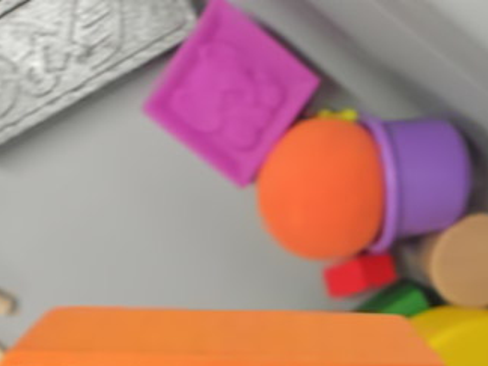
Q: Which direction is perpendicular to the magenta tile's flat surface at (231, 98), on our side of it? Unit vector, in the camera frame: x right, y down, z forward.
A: [0.06, -0.02, -1.00]
